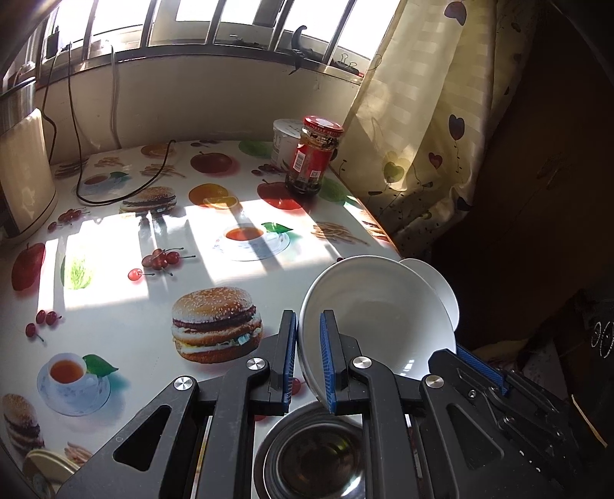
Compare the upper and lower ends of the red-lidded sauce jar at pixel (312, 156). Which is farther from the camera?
Lower
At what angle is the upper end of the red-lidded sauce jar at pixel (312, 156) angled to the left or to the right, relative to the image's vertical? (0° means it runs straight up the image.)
Right by 20°
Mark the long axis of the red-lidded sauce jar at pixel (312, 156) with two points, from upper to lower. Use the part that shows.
(326, 118) and (298, 194)
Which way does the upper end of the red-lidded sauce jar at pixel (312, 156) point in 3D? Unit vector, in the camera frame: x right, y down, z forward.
[0.30, -0.67, -0.68]
